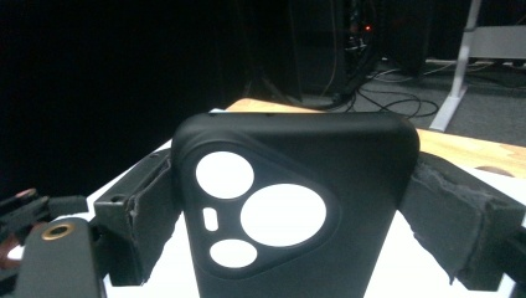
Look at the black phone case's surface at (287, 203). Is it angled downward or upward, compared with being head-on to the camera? Downward
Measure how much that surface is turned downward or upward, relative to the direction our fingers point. Downward by 5°
